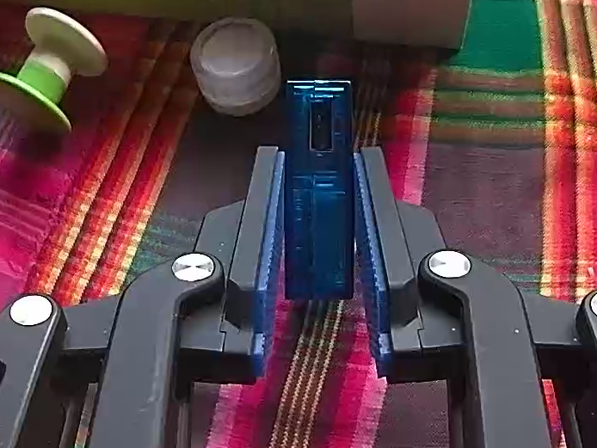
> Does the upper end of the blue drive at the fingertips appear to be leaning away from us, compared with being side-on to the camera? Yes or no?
No.
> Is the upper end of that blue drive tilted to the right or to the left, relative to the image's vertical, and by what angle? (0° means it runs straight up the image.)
3° right.
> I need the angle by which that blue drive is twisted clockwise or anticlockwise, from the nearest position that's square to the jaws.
2° clockwise.
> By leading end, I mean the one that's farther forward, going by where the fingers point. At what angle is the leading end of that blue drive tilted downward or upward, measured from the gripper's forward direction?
71° up.
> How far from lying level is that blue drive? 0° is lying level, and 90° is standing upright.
38°.
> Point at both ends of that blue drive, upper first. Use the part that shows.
(324, 80) and (314, 300)
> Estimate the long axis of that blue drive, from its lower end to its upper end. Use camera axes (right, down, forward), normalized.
x=0.04, y=-0.95, z=-0.30
